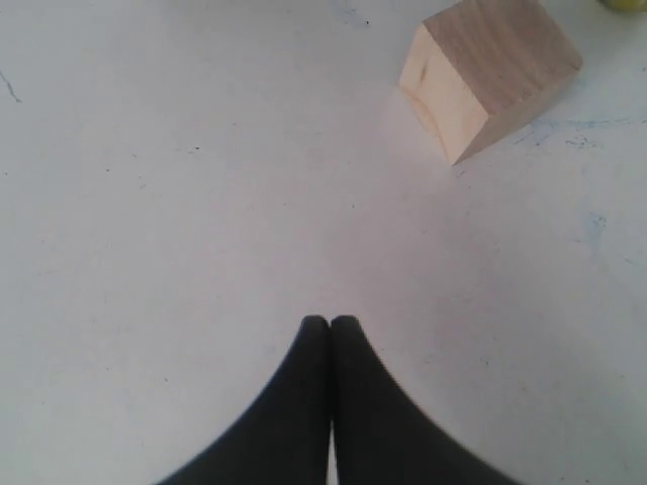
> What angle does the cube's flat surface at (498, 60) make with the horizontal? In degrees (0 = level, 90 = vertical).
1°
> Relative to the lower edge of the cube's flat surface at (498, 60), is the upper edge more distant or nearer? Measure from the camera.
more distant
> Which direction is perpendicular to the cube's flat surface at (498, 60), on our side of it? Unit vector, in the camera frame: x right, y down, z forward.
(0.03, -0.22, -0.98)
